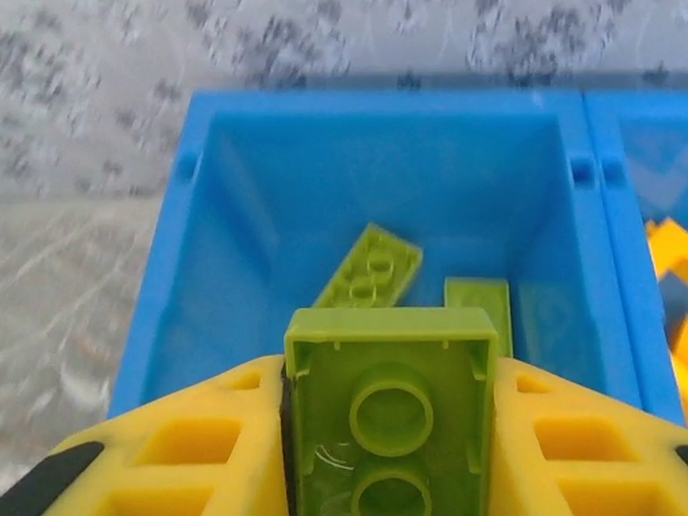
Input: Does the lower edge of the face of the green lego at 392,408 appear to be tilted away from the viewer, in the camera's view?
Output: Yes.
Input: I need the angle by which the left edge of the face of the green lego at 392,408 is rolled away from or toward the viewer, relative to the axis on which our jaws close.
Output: 0°.
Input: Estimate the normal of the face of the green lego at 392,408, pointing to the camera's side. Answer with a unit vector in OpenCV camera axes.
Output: (-0.09, 0.25, -0.96)
